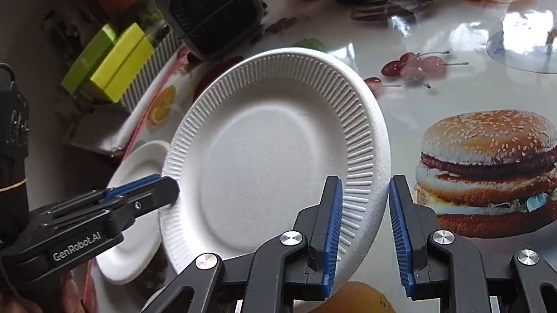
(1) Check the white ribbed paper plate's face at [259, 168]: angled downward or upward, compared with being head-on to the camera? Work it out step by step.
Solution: Normal (right, down, forward): (-0.53, -0.35, -0.77)
Result: Up.
